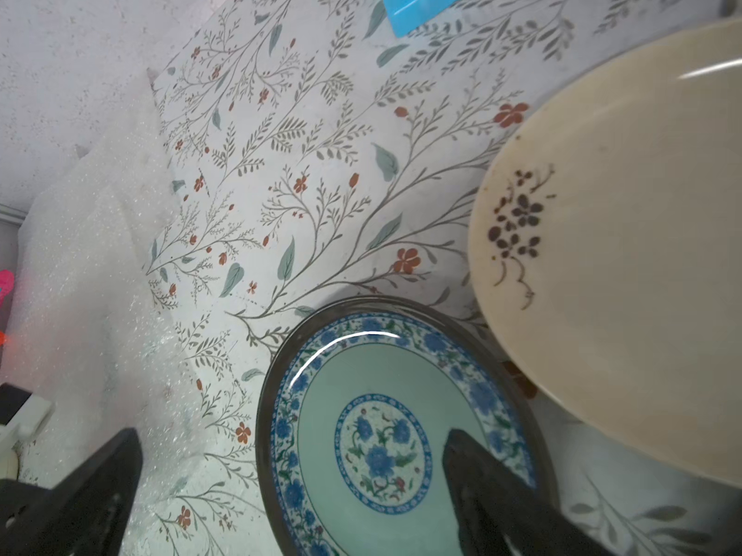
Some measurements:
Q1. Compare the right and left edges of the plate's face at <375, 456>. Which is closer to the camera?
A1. Right

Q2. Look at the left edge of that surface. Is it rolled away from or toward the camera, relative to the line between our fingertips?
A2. Away

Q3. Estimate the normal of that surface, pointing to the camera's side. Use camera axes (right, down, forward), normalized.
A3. [-0.34, -0.20, -0.92]

